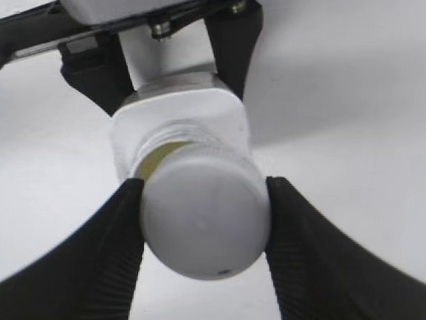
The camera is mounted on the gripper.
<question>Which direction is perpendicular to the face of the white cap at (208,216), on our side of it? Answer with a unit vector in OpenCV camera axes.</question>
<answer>x=-0.05, y=0.21, z=-0.98</answer>
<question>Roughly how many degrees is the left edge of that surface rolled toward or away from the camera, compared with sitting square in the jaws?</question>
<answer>away by 5°</answer>
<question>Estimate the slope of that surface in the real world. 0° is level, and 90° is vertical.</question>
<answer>5°</answer>
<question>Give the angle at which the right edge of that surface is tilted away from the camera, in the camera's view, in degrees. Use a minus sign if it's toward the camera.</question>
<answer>-4</answer>
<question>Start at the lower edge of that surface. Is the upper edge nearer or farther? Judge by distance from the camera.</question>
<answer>nearer</answer>
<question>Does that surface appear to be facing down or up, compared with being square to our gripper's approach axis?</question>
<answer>up</answer>
